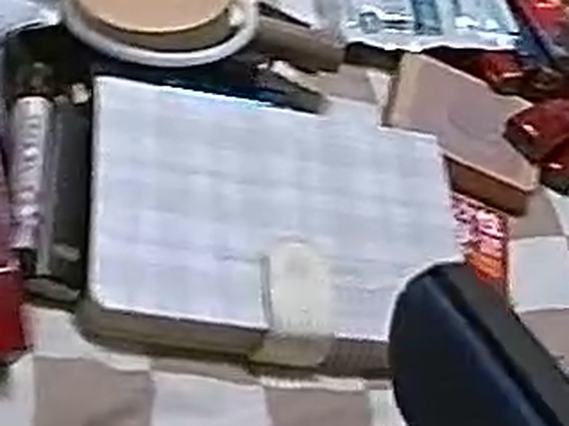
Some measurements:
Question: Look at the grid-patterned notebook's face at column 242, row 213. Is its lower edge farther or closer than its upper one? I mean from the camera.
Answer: Closer.

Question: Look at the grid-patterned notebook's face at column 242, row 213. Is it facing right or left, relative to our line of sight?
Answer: Right.

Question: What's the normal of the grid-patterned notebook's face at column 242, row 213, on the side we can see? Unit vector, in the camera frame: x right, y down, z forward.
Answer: (0.36, -0.56, -0.74)

